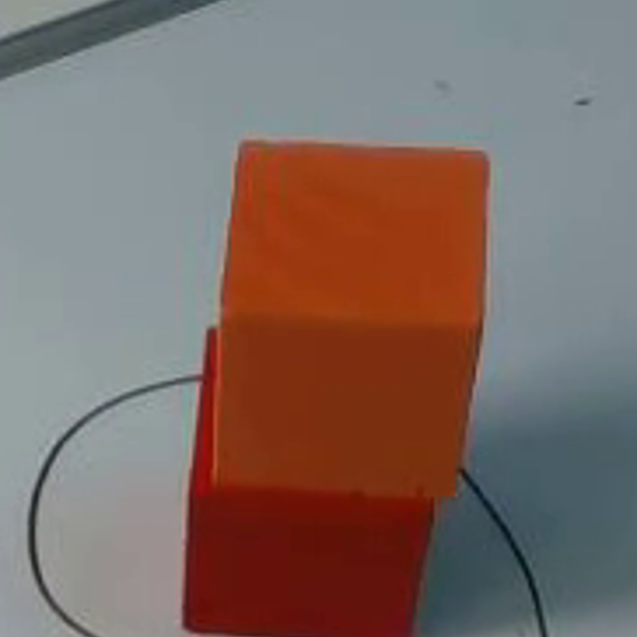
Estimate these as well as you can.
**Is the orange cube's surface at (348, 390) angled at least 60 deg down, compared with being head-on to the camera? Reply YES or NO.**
NO

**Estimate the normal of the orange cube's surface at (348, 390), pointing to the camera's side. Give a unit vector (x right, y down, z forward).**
x=-0.05, y=0.67, z=-0.74

